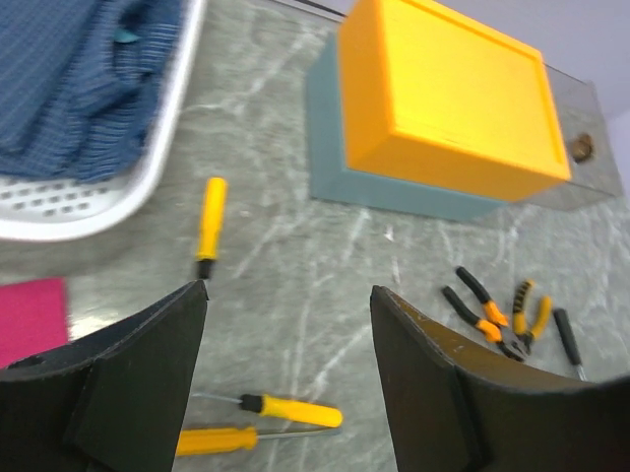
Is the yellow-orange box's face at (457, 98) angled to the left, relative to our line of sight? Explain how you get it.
Normal (right, down, forward): [0.46, -0.29, -0.84]
Result: No.

